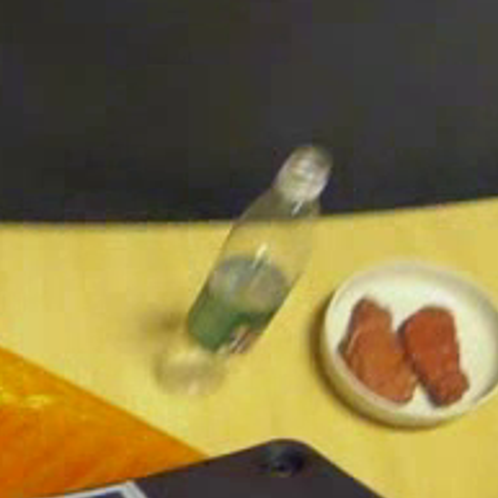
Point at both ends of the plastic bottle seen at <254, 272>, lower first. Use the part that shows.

<175, 390> and <319, 147>

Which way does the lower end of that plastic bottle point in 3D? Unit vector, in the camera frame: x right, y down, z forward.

x=-0.36, y=0.74, z=0.56

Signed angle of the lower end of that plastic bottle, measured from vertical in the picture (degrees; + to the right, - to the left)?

-31

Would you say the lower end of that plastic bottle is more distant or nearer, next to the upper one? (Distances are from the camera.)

more distant

